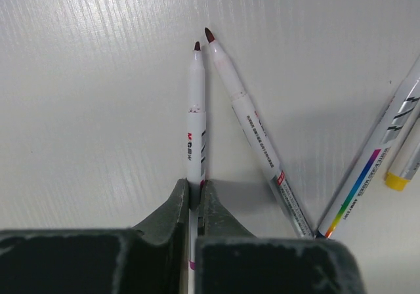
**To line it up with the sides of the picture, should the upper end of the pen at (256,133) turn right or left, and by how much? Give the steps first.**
Ends: upper (207,27); lower (304,240)
Result: turn it 25° right

